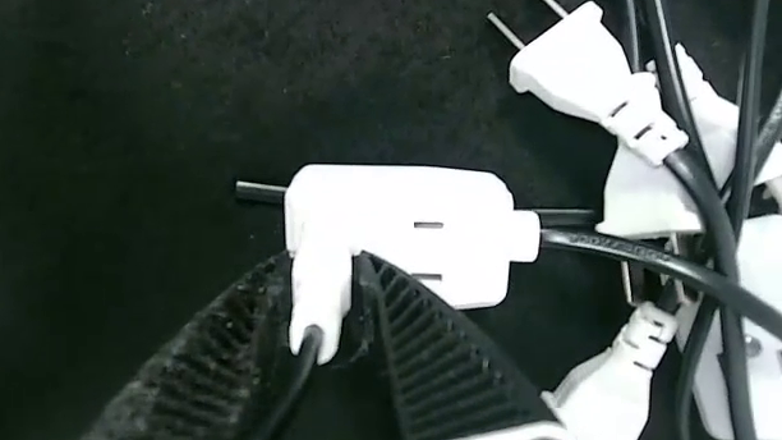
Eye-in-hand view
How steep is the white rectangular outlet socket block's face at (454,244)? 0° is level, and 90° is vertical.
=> 4°.
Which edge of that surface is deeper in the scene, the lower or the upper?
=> Lower.
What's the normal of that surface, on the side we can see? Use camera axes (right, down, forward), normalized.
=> [0.07, 0.16, -0.98]
